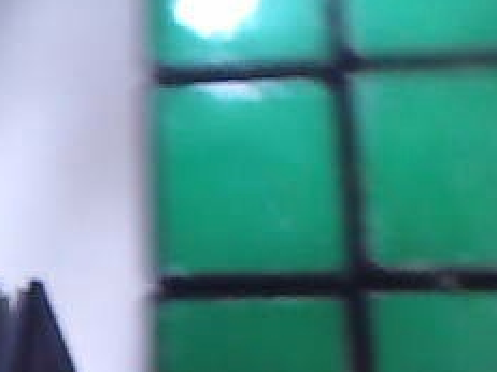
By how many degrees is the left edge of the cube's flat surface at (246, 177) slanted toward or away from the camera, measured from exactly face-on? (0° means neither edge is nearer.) 7 degrees away
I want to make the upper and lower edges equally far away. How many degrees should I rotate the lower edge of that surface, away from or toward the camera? Turn it 3 degrees away from the camera
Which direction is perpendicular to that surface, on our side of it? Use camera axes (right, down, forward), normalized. x=-0.12, y=-0.04, z=-0.99
